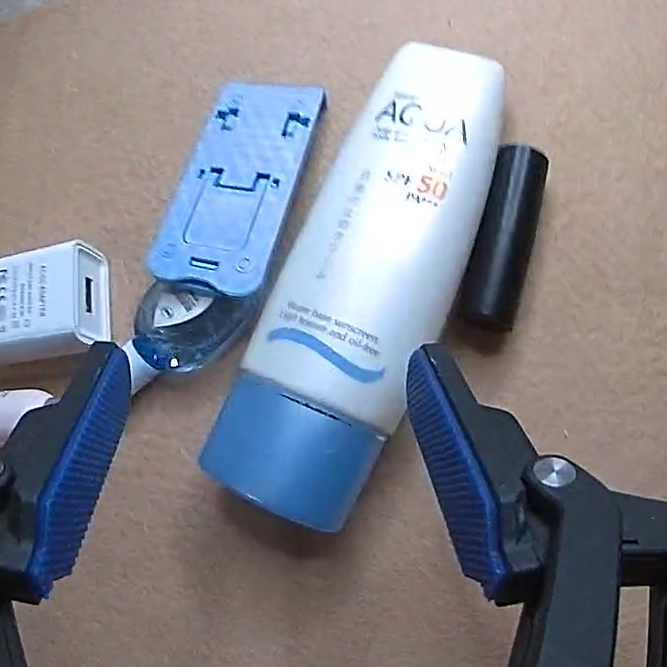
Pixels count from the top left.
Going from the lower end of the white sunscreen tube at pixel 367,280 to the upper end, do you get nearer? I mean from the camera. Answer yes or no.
No.
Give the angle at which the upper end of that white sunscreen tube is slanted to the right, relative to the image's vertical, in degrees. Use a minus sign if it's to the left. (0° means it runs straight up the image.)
24
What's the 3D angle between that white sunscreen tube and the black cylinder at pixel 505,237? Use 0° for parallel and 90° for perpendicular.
4 deg.
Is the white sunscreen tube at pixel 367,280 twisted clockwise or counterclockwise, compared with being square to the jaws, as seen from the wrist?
CW.
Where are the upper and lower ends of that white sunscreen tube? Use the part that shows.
462,47 and 258,508
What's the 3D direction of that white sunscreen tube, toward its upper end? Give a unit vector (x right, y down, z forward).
[0.41, -0.90, 0.14]
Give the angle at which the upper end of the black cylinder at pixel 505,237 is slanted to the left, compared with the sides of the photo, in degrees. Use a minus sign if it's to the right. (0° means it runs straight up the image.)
-16
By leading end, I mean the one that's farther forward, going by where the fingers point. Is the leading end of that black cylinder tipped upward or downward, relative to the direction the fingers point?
Up.
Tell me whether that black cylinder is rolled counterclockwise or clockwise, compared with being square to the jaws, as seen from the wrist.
CW.
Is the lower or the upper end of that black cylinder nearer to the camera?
Lower.
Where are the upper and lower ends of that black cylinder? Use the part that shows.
528,145 and 477,329
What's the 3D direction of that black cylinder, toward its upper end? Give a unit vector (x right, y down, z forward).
[0.36, -0.93, 0.10]
